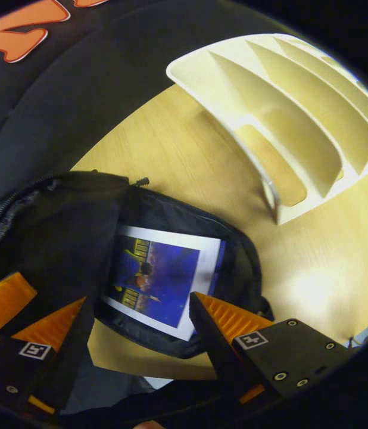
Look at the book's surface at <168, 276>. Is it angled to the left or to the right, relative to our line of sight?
left
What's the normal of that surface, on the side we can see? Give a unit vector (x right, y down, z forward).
x=-0.44, y=-0.17, z=-0.88
